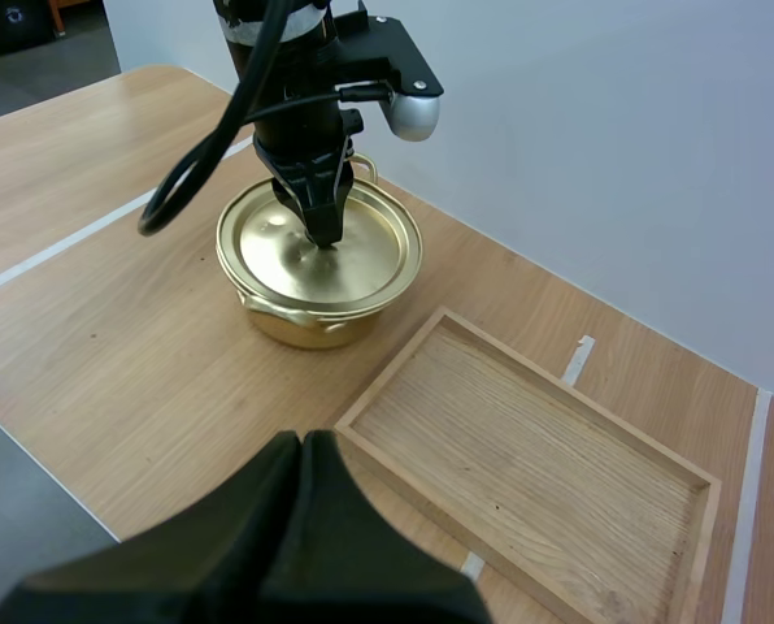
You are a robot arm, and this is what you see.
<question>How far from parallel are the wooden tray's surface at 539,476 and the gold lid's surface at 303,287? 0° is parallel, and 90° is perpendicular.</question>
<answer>1 degree.</answer>
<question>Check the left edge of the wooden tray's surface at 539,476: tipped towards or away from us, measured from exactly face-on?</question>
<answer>Towards.</answer>
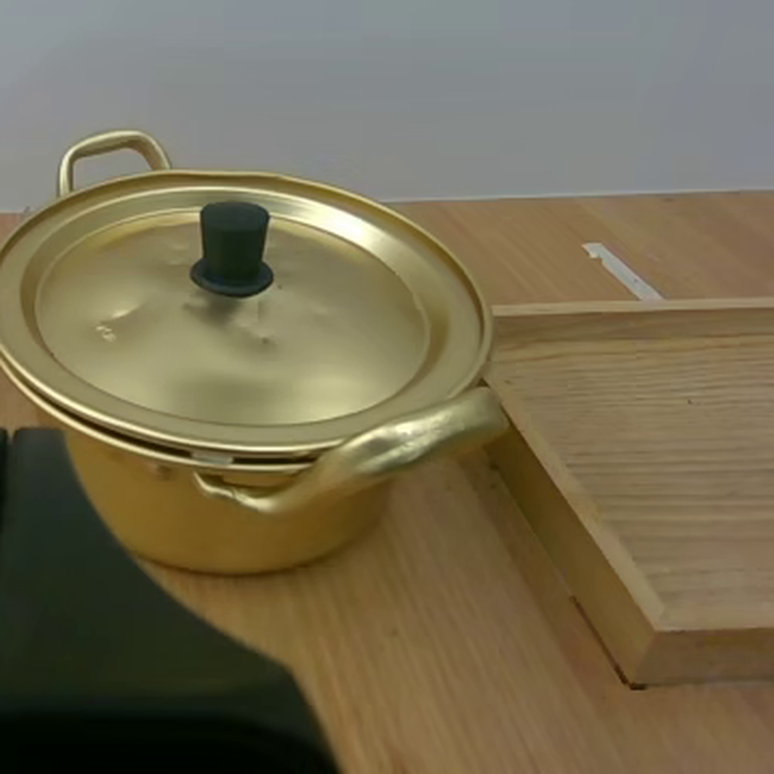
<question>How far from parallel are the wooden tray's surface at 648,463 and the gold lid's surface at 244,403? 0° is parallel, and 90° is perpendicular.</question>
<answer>1 degree.</answer>
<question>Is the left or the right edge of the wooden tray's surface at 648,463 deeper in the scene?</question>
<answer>Right.</answer>
